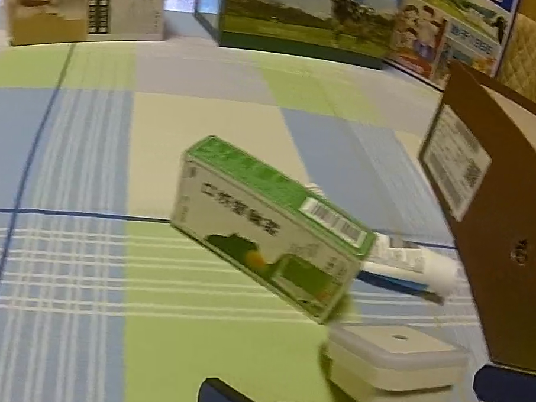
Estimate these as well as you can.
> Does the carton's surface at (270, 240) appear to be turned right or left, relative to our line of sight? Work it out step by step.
Normal (right, down, forward): (-0.42, 0.43, -0.80)
Result: Left
